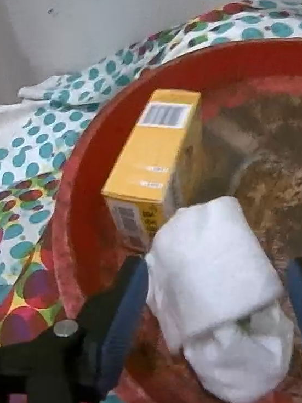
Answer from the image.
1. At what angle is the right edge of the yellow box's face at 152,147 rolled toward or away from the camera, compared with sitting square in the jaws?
1 degree toward
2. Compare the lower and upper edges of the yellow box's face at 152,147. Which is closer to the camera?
Lower
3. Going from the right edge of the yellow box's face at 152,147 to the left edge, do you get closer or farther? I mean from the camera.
Farther
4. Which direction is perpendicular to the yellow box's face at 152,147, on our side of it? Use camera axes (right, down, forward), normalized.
(-0.16, -0.60, -0.78)
